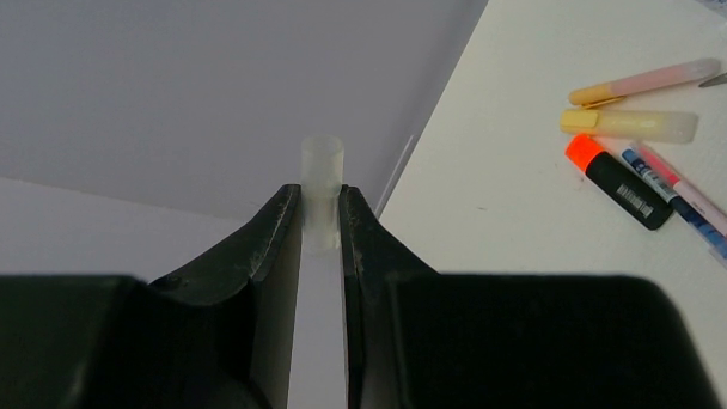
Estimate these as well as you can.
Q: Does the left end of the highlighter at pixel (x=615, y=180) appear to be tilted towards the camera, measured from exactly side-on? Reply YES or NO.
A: NO
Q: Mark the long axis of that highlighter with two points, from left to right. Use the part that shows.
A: (x=570, y=141) and (x=665, y=222)
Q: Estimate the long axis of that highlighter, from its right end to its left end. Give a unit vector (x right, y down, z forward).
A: x=-0.27, y=-0.63, z=0.72
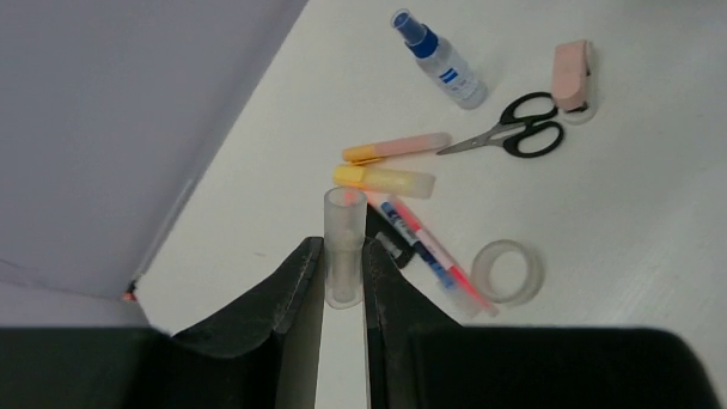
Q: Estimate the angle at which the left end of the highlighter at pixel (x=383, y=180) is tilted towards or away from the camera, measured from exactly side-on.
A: away by 32°
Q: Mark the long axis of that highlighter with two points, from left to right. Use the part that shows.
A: (x=333, y=172) and (x=433, y=187)
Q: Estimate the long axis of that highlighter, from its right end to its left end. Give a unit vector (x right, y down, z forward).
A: x=-0.82, y=-0.15, z=0.55
